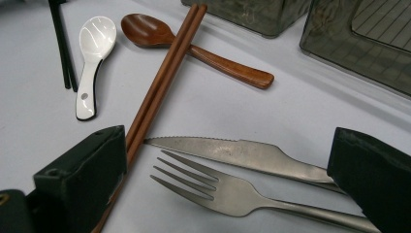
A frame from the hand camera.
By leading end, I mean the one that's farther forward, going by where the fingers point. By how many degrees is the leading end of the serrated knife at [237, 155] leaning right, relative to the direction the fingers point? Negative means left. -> -71
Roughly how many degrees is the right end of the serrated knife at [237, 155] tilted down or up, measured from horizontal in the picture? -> down by 12°
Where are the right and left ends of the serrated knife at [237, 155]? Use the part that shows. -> [344, 177] and [147, 135]
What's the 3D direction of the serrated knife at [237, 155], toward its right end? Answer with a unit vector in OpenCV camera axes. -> x=0.95, y=0.16, z=-0.28
